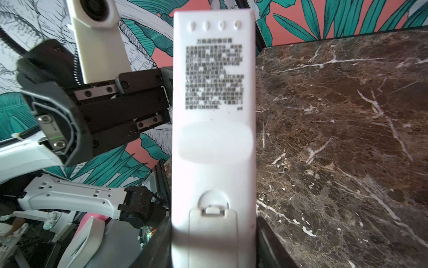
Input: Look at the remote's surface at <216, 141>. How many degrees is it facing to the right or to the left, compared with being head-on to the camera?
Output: 0°
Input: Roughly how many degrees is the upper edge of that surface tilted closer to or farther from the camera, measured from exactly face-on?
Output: 0°
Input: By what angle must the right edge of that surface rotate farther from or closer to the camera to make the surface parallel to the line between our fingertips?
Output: turn it 2° farther from the camera
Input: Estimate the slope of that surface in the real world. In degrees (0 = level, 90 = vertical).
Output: 54°
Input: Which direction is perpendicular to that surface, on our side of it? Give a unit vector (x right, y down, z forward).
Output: x=-0.02, y=-0.04, z=-1.00
